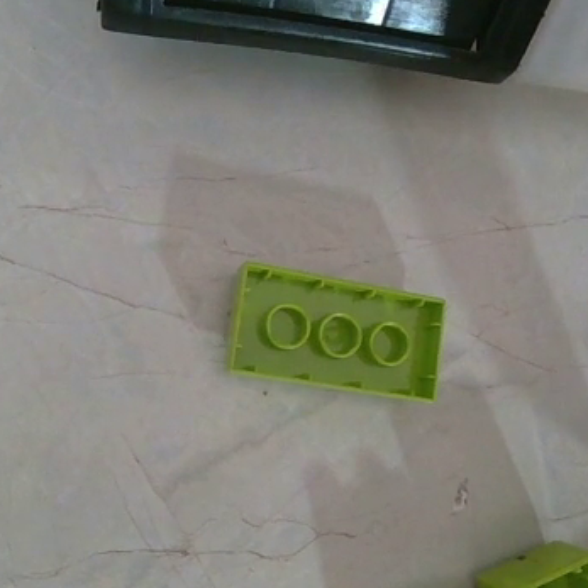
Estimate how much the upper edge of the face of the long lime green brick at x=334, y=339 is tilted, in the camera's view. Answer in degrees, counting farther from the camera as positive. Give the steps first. Normal (right, down, forward): [0.28, -0.12, -0.95]
Result: 3
